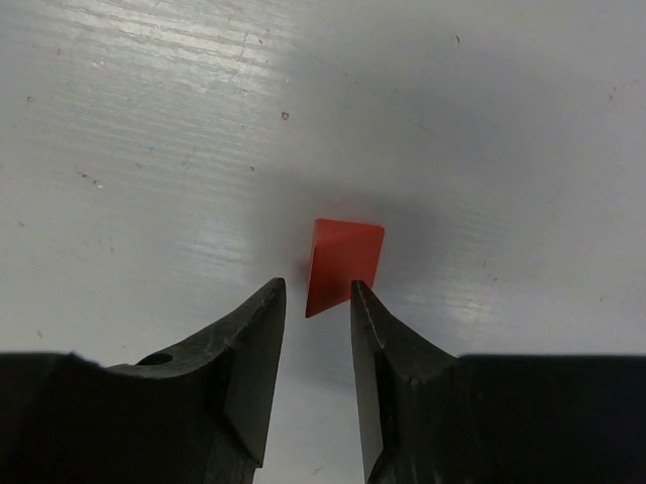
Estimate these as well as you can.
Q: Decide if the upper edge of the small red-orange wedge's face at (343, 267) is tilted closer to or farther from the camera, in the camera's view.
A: Closer to the camera.
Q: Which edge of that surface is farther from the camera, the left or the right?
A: The right edge.
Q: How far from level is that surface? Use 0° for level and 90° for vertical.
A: 29°.
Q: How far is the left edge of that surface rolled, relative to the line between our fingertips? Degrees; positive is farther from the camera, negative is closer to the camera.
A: -31
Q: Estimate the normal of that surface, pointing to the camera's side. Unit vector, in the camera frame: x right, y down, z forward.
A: x=0.50, y=0.29, z=-0.82
